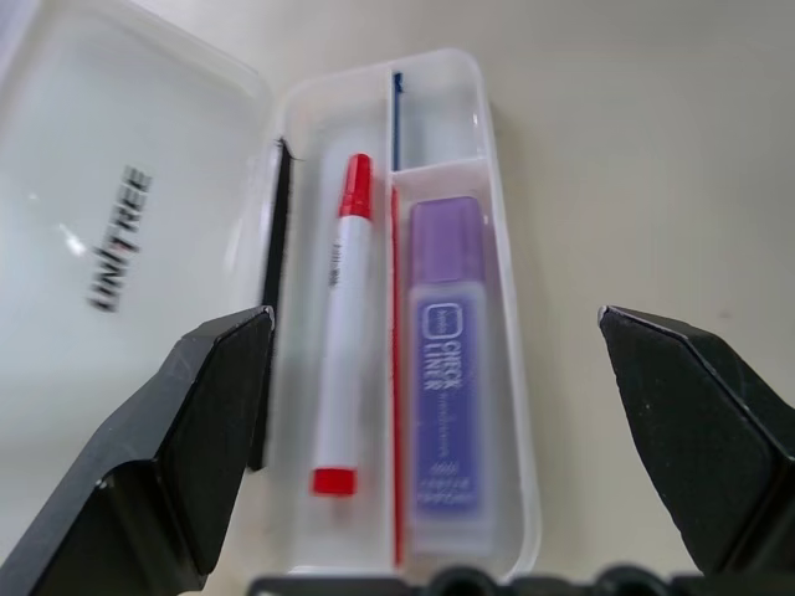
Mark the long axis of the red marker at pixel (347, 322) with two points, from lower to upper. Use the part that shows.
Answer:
(335, 495) and (358, 154)
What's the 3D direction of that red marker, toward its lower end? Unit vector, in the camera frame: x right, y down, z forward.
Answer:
(-0.02, 0.92, -0.39)
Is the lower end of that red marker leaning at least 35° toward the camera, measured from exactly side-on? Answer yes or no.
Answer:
No
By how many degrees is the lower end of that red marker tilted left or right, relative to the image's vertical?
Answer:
4° left
